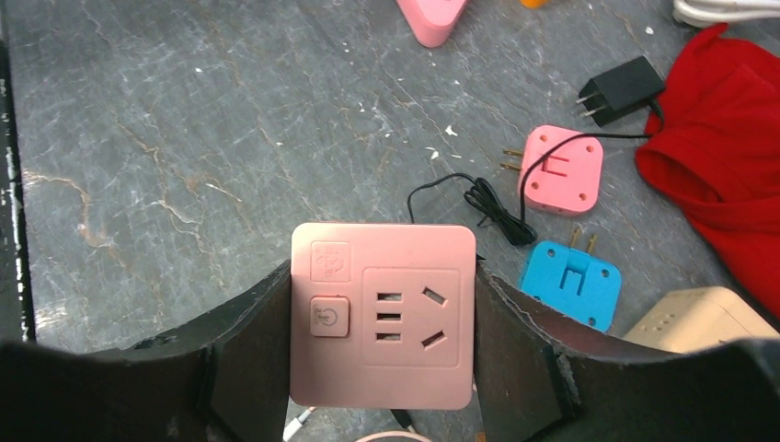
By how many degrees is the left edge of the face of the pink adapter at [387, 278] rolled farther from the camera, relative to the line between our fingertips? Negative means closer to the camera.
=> 0
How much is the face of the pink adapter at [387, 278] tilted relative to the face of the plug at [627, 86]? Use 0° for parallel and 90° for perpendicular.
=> 9°
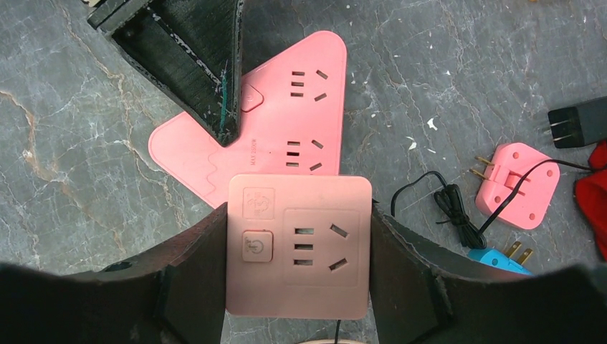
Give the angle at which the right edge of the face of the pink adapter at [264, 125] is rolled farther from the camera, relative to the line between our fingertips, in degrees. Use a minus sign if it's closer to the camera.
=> 3
